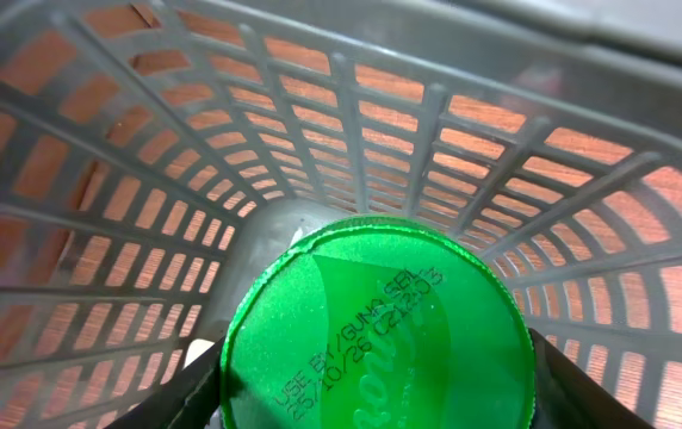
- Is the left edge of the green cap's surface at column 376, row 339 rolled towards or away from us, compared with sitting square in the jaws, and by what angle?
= 2° towards us.
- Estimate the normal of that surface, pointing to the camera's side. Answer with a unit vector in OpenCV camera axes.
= [-0.06, -0.03, -1.00]
